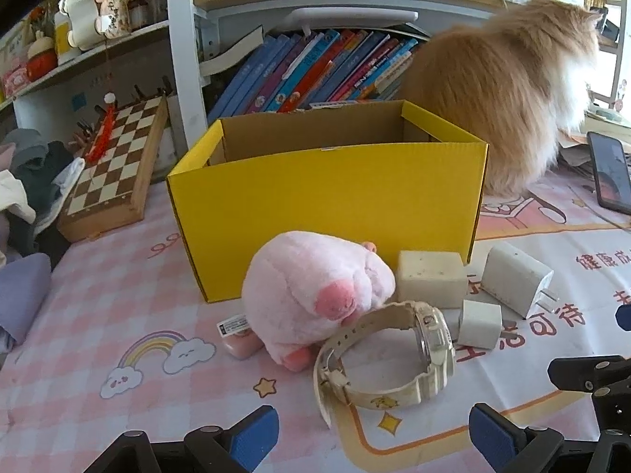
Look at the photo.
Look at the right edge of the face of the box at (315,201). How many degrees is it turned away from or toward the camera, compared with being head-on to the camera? away by 5 deg
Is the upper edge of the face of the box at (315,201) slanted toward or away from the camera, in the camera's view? toward
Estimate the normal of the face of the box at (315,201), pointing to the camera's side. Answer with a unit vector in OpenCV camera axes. x=0.08, y=0.50, z=-0.86
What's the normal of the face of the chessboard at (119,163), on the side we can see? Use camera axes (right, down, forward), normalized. x=-0.03, y=-0.57, z=-0.82
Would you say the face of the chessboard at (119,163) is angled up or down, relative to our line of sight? up
